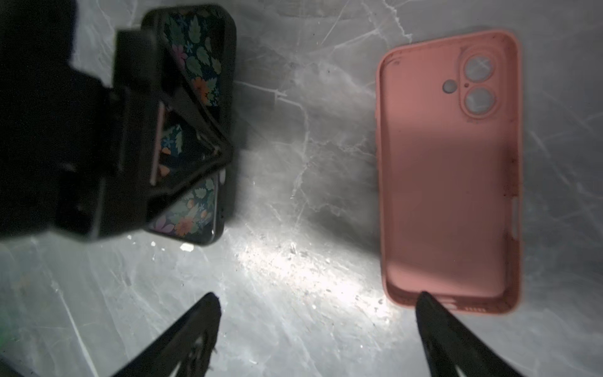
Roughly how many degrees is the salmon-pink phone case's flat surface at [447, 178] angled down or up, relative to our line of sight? 1 degree down.
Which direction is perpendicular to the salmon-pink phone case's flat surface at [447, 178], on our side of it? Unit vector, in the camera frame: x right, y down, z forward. (-0.29, 0.06, -0.96)
